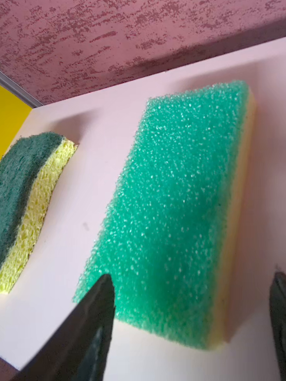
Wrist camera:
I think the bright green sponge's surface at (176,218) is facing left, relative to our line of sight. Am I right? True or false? True
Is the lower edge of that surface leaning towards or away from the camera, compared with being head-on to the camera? Towards
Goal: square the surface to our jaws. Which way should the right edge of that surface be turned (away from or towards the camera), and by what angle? Turn it away from the camera by 29°
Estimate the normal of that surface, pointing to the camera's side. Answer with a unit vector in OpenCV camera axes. x=-0.59, y=-0.41, z=-0.69
